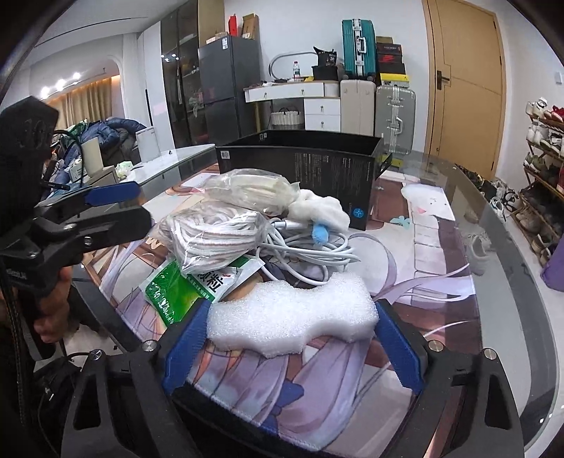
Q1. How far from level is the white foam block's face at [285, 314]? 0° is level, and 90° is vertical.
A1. 3°

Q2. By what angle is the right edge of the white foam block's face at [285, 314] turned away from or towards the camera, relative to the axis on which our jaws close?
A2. 3° towards the camera

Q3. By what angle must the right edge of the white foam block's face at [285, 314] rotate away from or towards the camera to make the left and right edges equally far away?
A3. Turn it 4° away from the camera

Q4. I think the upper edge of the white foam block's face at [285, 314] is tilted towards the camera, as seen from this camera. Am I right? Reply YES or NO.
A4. NO

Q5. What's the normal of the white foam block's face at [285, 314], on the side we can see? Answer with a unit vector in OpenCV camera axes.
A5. x=-0.07, y=-0.80, z=-0.60

